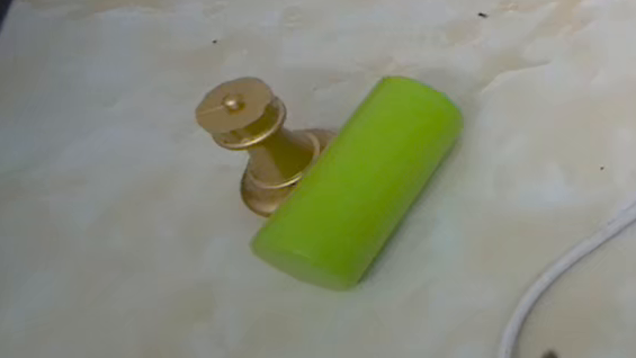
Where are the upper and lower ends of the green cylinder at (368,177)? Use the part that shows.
(429,87) and (300,279)
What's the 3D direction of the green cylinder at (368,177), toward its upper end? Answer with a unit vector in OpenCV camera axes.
(0.48, -0.84, 0.25)
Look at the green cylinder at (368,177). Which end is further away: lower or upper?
Upper
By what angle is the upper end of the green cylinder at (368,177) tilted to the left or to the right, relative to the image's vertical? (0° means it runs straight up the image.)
Right by 34 deg
